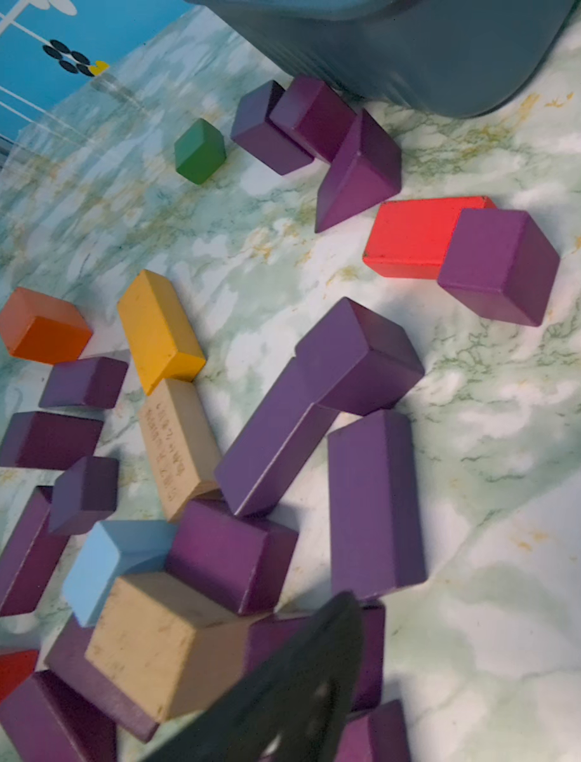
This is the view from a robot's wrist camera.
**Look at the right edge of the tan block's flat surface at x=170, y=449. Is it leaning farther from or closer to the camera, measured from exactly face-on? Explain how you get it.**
Normal (right, down, forward): [-0.78, -0.28, -0.56]
Result: closer to the camera

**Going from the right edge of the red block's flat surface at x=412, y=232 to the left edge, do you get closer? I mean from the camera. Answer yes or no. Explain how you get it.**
Normal (right, down, forward): [-0.79, -0.23, -0.57]
Result: no

